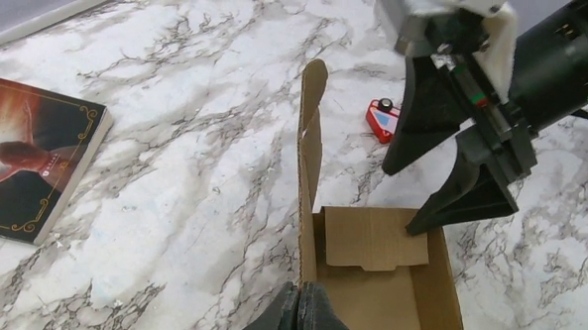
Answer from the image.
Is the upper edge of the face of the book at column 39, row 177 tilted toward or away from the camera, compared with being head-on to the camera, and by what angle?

away from the camera by 34°

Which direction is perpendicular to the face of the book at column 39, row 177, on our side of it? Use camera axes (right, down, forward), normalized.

[0.08, -0.56, -0.83]

